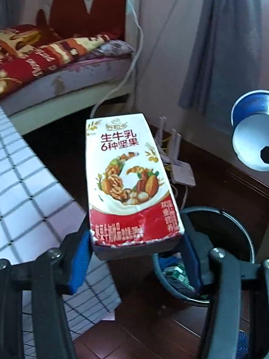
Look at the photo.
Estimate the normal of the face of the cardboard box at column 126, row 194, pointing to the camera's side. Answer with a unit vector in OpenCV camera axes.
(-0.04, -0.57, -0.82)
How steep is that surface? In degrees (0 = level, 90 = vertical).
9°
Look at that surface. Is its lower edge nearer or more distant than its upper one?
nearer
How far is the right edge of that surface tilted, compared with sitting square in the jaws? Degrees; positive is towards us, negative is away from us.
3
